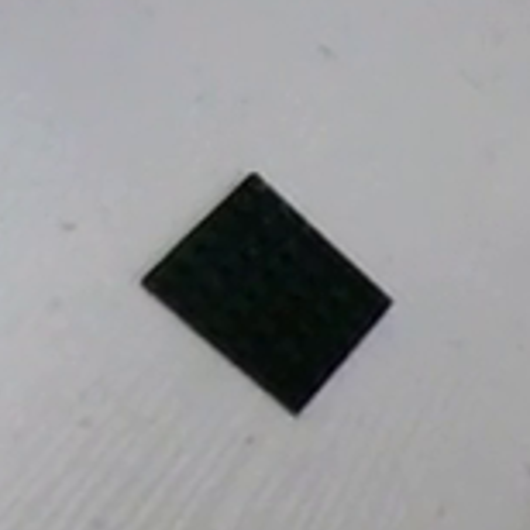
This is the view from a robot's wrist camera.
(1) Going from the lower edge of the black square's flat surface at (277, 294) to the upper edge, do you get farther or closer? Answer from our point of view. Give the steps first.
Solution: Normal (right, down, forward): x=0.35, y=-0.45, z=-0.82
Result: farther
